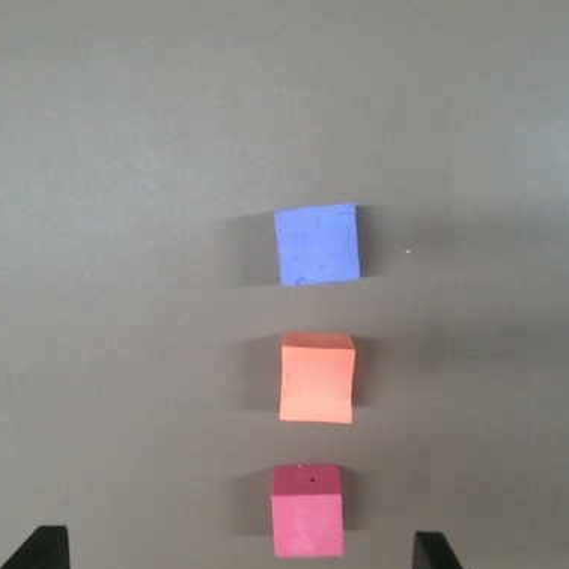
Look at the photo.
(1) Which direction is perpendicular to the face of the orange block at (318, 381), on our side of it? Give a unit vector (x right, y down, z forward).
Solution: (-0.01, 0.10, -0.99)
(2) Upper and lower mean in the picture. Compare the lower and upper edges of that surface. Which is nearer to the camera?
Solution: The upper edge
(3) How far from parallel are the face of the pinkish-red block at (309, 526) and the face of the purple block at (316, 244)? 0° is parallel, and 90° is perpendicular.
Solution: 5 degrees
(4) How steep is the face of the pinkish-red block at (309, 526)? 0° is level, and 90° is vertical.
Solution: 1 degree
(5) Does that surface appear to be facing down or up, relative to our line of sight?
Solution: Down
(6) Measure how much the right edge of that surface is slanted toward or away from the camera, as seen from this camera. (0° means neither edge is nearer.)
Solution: 0 degrees
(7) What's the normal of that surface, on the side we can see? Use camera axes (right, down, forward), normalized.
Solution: (-0.03, 0.11, -0.99)
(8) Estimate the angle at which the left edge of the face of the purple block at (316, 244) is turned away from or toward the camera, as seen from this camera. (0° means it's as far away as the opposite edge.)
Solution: Toward the camera by 6 degrees
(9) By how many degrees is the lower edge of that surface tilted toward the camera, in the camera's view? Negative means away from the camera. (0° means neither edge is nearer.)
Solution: -5
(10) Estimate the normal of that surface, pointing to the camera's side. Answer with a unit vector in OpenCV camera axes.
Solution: (0.05, 0.15, -0.99)
